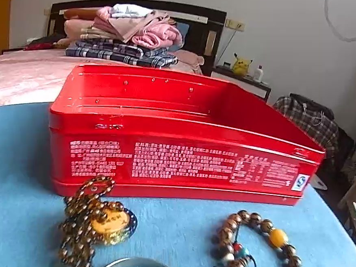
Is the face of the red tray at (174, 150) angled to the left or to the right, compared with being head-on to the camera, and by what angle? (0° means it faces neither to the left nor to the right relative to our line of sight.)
To the right by 15°
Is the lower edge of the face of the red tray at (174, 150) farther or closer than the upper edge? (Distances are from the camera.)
Farther
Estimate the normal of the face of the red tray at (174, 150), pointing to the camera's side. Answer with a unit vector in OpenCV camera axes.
(0.25, 0.41, -0.88)
